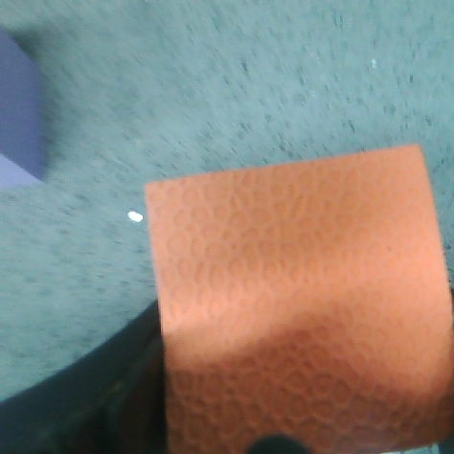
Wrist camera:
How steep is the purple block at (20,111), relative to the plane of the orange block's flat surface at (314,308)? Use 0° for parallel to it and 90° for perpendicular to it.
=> 0 deg
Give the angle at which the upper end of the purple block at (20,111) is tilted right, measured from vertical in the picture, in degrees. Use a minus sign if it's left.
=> -4
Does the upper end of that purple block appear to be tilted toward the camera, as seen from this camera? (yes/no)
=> no
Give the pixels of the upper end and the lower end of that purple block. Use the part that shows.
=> (14,30) and (25,188)
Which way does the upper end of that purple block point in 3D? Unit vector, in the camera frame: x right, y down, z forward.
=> [-0.15, -0.98, 0.16]
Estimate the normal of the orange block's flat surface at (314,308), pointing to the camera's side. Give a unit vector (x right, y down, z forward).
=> [-0.06, -0.15, -0.99]
